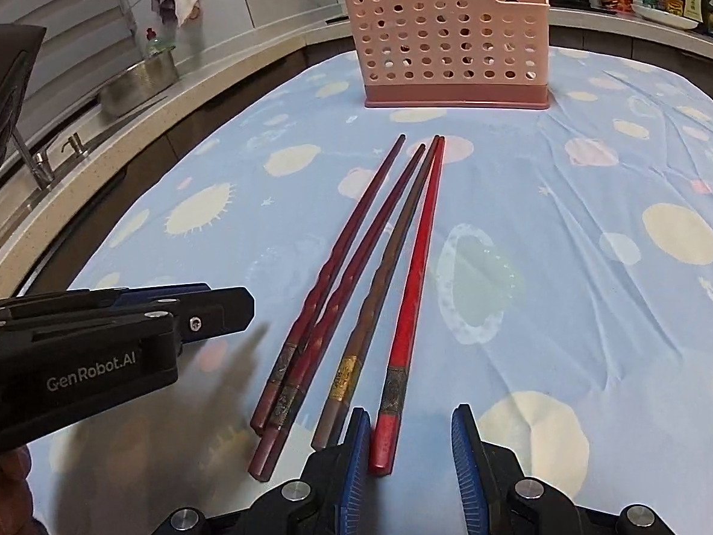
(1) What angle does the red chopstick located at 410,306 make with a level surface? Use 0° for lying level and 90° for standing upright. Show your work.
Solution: Ends: upper 442,137; lower 378,476
Axis, lower to upper (right, down, forward): (0.24, -0.70, 0.68)
Up: (-0.24, -0.71, -0.66)
Result: 0 degrees.
